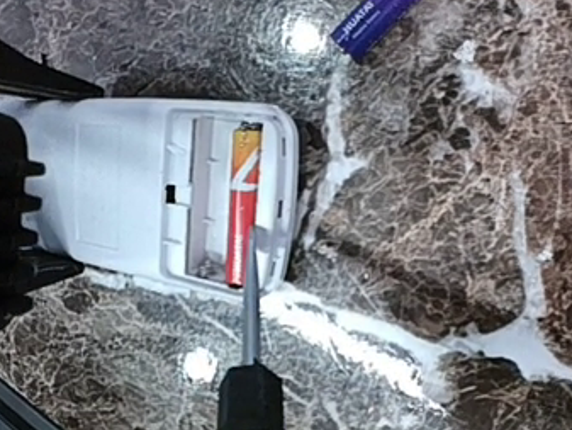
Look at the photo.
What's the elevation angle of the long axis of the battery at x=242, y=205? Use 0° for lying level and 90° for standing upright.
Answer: 1 degree
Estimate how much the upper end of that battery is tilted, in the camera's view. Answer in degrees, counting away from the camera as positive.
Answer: -2
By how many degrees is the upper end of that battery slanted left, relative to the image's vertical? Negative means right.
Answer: -4
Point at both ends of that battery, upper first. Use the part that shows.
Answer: x=248, y=123 and x=236, y=286
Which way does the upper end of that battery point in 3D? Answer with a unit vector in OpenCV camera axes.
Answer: x=0.09, y=-1.00, z=-0.04
